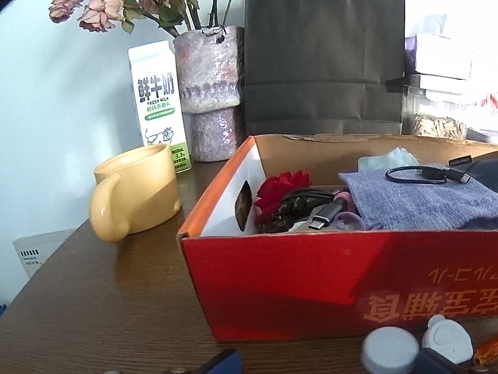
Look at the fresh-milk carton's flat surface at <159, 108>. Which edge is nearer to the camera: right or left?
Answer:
Left.
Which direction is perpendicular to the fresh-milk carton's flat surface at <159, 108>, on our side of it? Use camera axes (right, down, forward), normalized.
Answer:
x=0.44, y=0.23, z=-0.87
